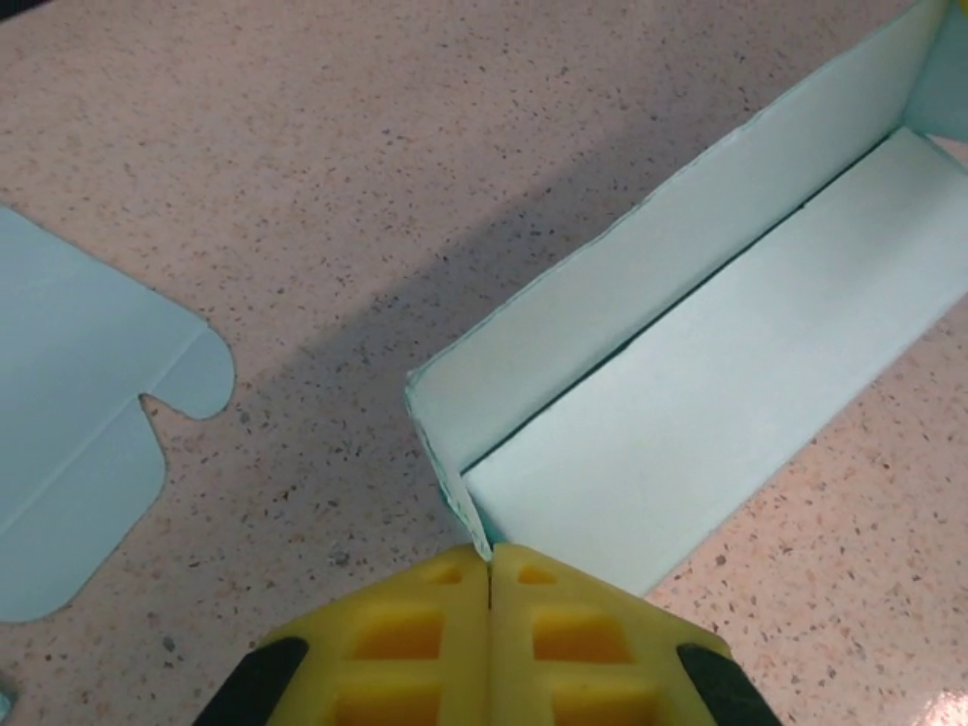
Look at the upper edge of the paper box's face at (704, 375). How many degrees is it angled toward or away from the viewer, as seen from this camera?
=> Away from the viewer by 21 degrees
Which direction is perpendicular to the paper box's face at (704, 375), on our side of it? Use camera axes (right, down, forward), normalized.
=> [0.01, -0.35, -0.94]
